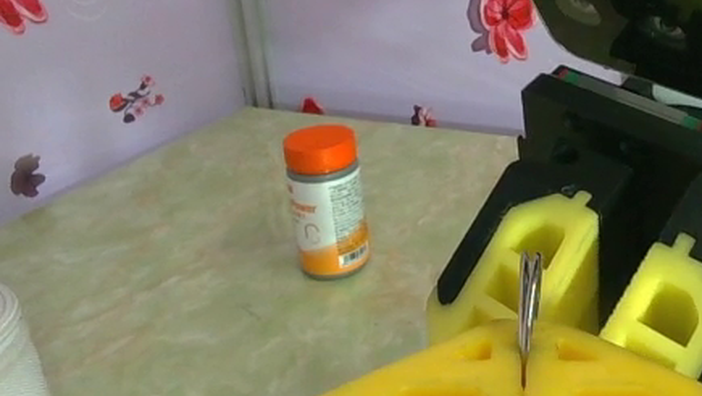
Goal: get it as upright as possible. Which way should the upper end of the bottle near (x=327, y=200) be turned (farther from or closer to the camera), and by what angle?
Turn it closer to the camera by 2°
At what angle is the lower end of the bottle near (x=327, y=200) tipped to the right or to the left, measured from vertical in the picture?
Right by 6°
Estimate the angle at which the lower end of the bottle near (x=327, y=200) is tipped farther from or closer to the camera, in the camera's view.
Farther by 25°
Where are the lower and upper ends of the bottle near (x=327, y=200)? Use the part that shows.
(x=335, y=278) and (x=319, y=125)
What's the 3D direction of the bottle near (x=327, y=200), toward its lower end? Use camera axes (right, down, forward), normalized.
[0.09, 0.90, 0.42]
